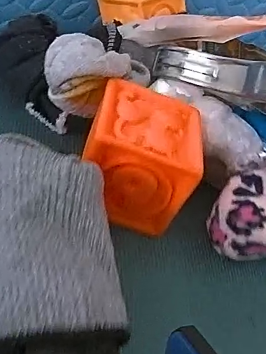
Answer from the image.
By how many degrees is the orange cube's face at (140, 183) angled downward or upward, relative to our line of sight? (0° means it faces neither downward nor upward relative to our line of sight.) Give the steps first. Normal (right, down, forward): x=-0.09, y=0.69, z=-0.72
Result: downward by 45 degrees
